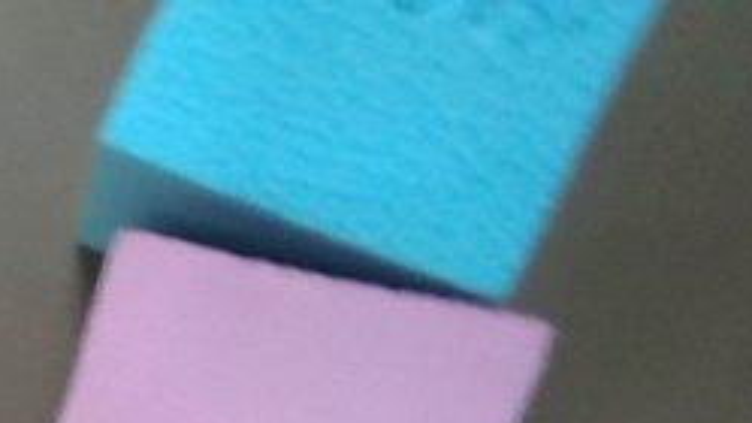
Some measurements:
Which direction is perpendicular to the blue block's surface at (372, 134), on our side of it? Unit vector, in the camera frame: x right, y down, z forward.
(0.30, -0.18, -0.94)
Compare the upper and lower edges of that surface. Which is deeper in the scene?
Upper.
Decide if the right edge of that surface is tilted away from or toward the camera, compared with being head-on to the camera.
Away.
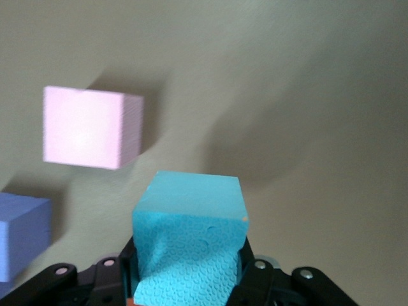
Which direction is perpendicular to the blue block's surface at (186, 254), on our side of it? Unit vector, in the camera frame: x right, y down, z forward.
(-0.02, 0.24, -0.97)
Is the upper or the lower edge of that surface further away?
Lower.
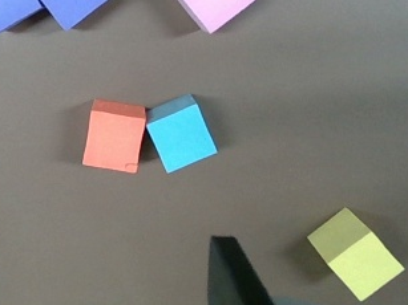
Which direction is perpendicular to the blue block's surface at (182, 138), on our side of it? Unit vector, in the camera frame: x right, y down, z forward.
(0.16, 0.29, -0.94)
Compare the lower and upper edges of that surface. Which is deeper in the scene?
Lower.
